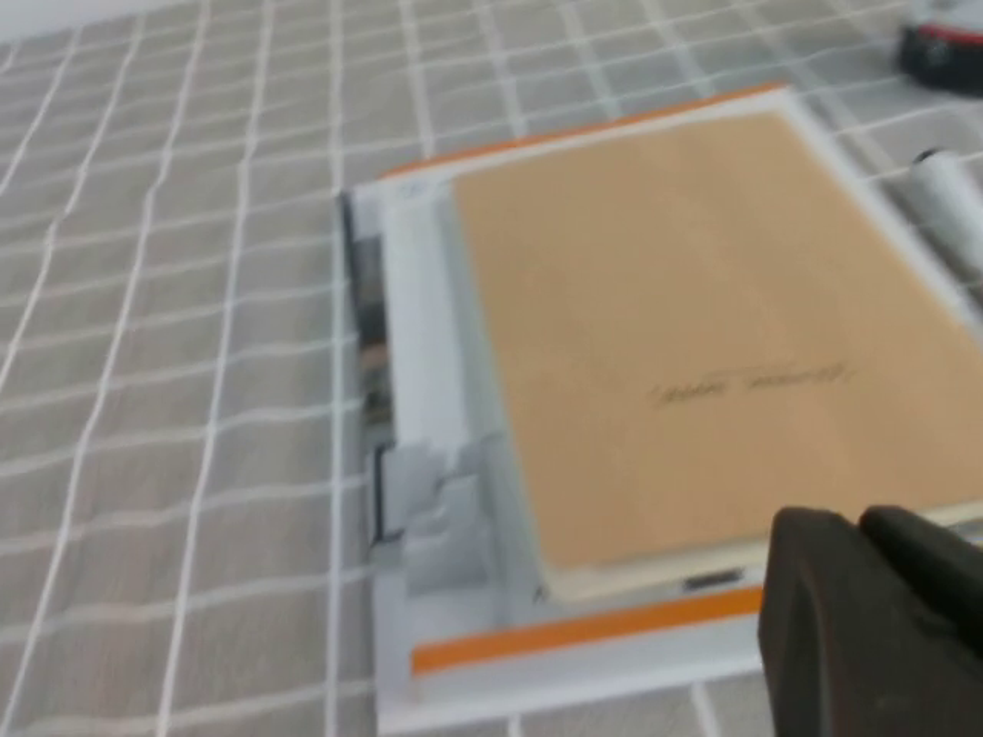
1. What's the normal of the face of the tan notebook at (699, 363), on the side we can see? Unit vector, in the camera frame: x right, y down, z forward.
x=-0.16, y=-0.75, z=-0.64
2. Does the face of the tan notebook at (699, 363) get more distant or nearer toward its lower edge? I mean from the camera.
Nearer.
